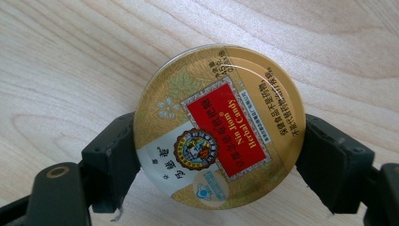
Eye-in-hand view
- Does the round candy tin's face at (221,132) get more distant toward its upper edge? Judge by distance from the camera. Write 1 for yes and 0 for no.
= 0
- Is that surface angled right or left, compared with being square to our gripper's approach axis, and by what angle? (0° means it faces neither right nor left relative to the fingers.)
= 2° right
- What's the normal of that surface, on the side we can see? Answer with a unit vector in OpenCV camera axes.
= [0.04, 0.26, -0.96]
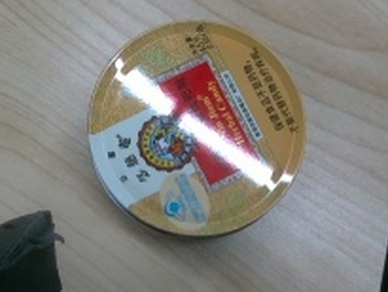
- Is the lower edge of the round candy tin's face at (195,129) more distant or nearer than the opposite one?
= nearer
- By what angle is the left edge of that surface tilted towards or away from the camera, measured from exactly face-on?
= 6° towards
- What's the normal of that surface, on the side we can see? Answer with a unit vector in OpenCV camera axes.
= [0.10, -0.20, -0.97]
